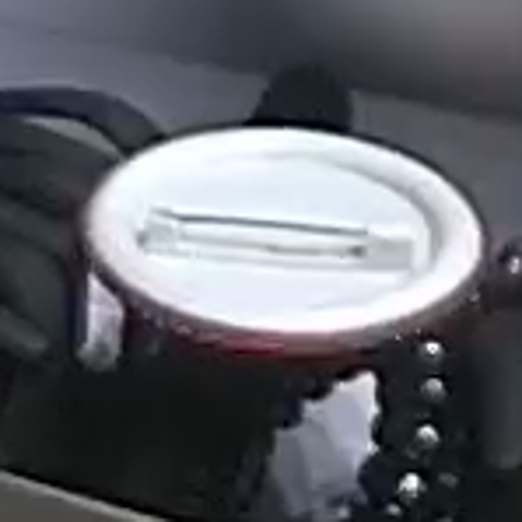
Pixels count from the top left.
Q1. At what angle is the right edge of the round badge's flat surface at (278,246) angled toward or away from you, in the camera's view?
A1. 3 degrees away

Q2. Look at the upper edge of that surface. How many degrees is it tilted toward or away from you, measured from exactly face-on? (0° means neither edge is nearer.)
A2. 53 degrees away

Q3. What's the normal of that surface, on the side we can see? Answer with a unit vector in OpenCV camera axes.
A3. x=0.03, y=-0.79, z=-0.61

